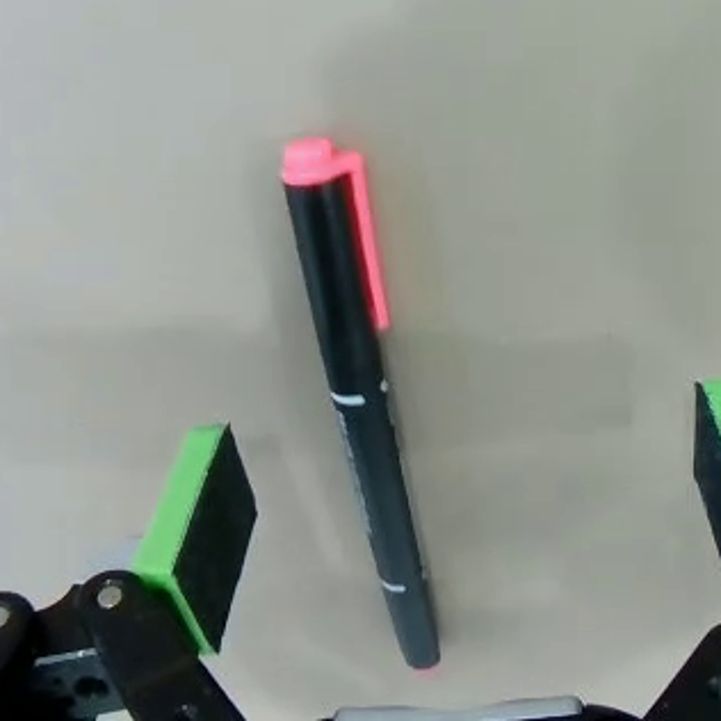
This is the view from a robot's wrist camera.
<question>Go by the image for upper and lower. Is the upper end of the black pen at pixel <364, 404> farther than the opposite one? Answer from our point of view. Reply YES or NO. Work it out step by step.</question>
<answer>Ends: upper <319, 137>; lower <419, 669>
Axis, lower to upper (right, down, forward): [-0.15, -0.85, -0.51]
Result: NO</answer>
